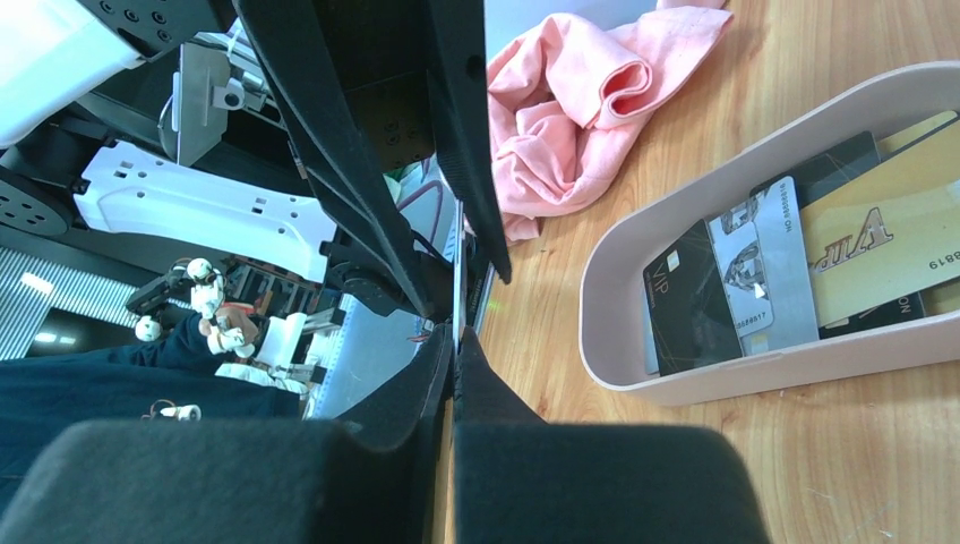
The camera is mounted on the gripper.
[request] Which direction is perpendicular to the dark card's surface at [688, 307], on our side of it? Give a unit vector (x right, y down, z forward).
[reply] x=-0.93, y=-0.27, z=-0.26
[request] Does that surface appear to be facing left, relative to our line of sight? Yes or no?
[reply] Yes
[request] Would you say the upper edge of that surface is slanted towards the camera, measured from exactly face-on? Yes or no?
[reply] No
